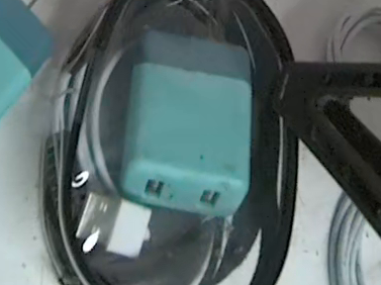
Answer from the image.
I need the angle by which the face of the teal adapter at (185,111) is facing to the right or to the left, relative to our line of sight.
to the right by 21°

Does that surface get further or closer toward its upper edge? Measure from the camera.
further

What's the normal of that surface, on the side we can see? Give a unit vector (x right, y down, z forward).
(0.35, -0.27, -0.90)

